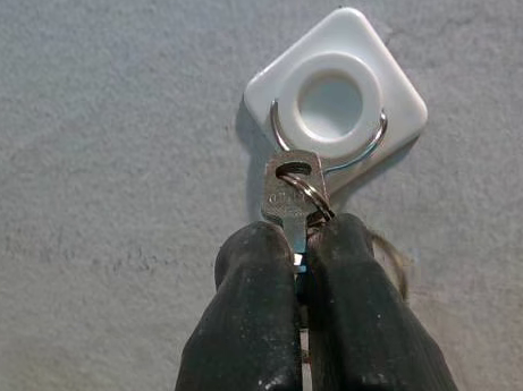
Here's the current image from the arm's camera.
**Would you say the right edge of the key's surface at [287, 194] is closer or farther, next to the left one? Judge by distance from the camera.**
Closer.

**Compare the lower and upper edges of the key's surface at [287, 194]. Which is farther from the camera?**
Upper.

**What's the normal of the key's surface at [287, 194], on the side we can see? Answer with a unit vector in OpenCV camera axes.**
x=-0.21, y=-0.66, z=-0.72

